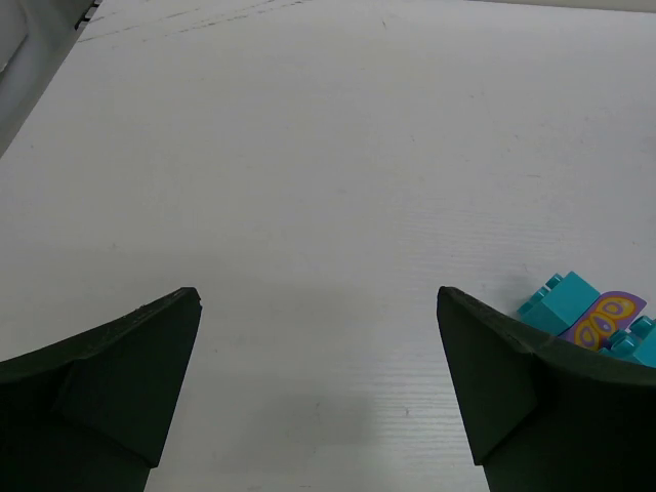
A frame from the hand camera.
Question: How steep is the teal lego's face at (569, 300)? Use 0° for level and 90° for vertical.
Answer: 10°

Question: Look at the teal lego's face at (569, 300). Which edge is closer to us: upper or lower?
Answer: the lower edge

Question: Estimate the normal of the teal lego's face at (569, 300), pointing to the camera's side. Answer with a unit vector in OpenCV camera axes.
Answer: [-0.12, -0.56, -0.82]

